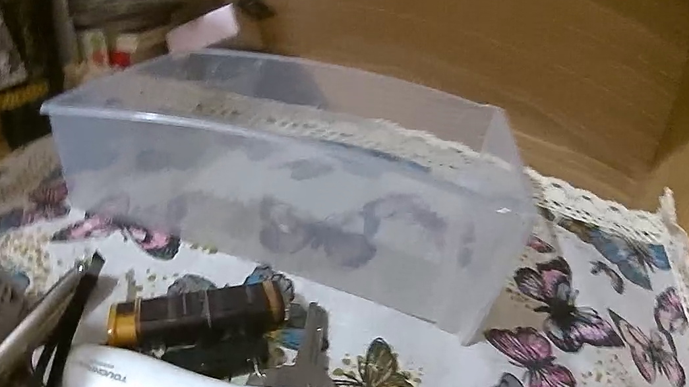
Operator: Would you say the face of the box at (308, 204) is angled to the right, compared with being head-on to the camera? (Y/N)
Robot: N
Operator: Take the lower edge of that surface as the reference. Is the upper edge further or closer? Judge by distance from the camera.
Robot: Closer
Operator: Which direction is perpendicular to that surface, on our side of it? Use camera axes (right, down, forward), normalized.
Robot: x=-0.28, y=0.48, z=-0.83
